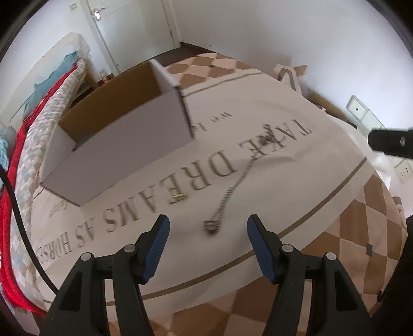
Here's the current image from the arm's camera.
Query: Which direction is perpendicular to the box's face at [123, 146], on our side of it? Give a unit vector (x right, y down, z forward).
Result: [0.47, 0.75, -0.47]
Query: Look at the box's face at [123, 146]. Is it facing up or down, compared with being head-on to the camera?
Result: Down
